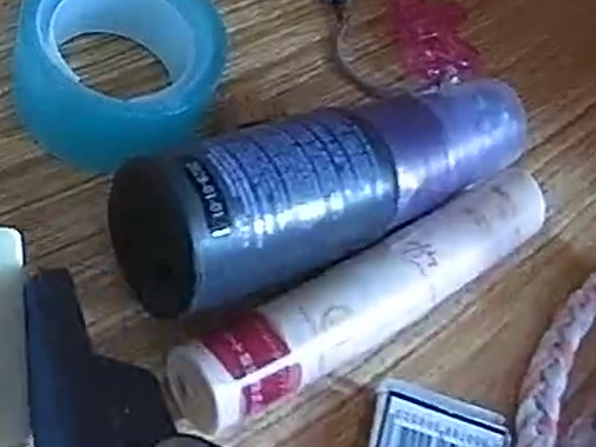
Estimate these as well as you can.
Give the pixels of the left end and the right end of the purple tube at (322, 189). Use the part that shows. (117, 262) and (522, 107)
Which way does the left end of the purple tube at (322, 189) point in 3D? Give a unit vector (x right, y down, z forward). (-0.76, 0.28, -0.59)
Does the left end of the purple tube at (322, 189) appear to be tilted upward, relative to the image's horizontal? No.
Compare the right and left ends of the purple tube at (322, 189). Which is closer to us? Left.
